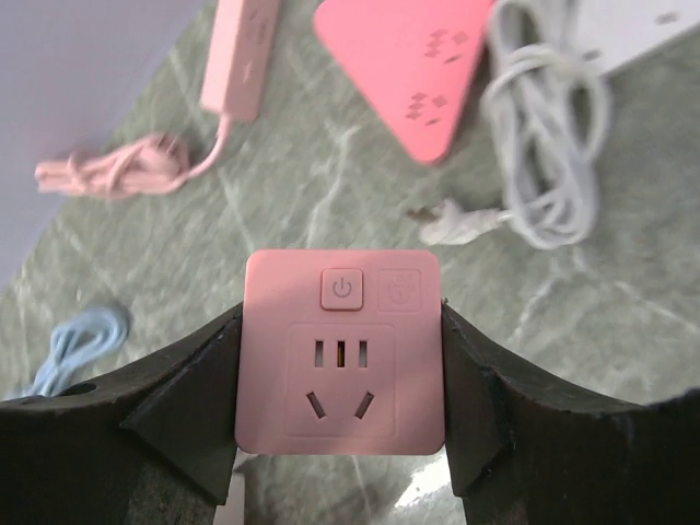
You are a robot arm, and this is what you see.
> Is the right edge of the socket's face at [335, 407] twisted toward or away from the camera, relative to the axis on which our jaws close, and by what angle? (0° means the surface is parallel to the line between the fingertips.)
0°
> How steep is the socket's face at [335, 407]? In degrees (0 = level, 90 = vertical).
28°
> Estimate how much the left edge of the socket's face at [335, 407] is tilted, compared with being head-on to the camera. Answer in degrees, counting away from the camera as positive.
3
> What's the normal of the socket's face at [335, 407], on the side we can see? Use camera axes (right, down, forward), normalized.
(-0.03, -0.24, -0.97)
